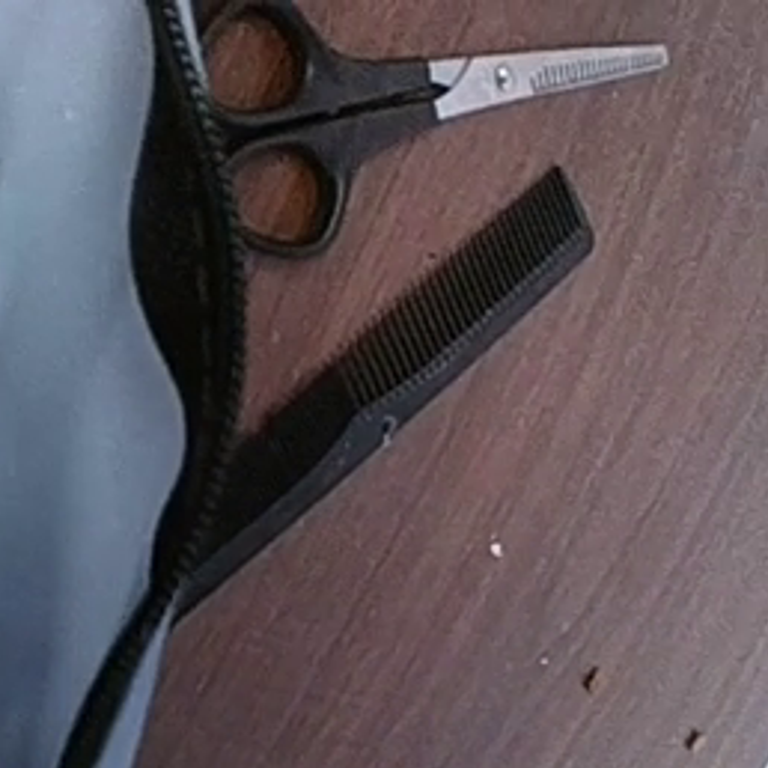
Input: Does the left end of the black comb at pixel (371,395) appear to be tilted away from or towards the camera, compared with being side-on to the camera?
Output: towards
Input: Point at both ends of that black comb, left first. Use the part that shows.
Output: (157,596) and (581,189)
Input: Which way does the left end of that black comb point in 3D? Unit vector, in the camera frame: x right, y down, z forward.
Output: (-0.67, 0.63, -0.38)
